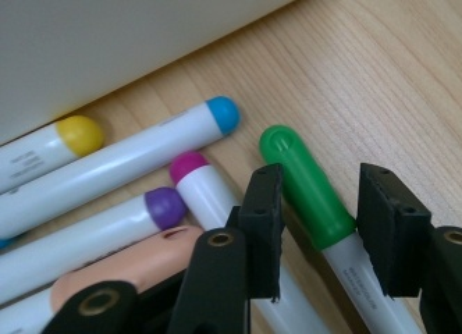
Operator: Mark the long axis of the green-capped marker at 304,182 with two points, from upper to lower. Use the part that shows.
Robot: 271,126 and 339,240
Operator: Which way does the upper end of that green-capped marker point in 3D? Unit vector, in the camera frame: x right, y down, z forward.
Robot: [-0.45, -0.84, 0.30]
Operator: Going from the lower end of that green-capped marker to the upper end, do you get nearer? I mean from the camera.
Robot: no
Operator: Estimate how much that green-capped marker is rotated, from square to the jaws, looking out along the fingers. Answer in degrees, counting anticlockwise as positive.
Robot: 34
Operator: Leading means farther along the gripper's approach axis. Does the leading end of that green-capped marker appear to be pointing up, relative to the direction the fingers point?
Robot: yes
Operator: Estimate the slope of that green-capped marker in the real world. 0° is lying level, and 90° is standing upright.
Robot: 2 degrees
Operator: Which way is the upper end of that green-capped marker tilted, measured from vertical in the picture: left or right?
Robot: left
